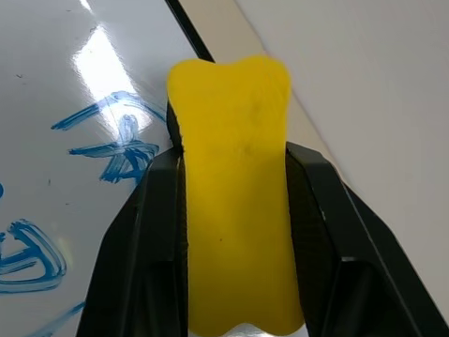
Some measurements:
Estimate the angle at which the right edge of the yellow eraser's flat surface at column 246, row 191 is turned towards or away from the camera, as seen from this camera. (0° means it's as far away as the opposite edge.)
11 deg away from the camera

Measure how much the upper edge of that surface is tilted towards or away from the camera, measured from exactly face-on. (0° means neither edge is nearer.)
6 deg away from the camera

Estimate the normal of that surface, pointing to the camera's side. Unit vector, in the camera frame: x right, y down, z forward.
(0.14, -0.17, -0.98)

